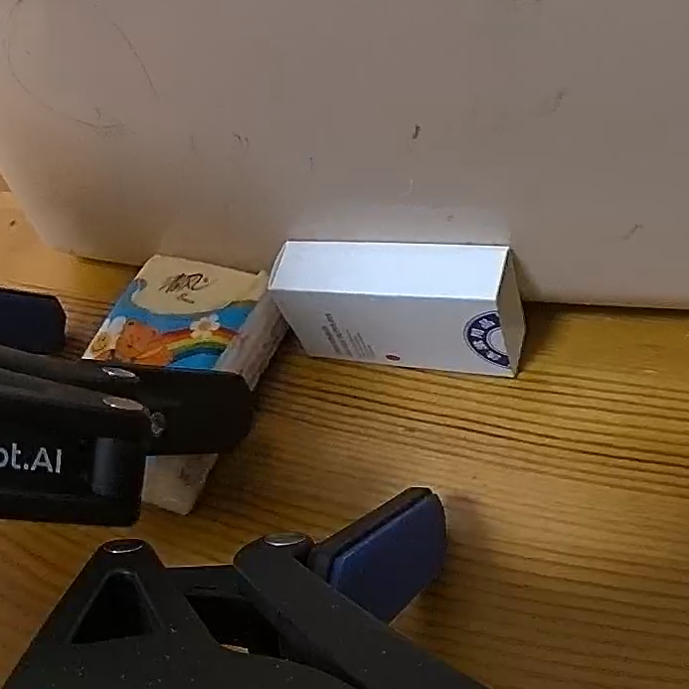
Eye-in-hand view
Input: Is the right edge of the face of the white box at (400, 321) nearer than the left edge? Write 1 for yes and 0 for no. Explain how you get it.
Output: Normal (right, down, forward): [-0.30, 0.80, -0.52]
Result: 1
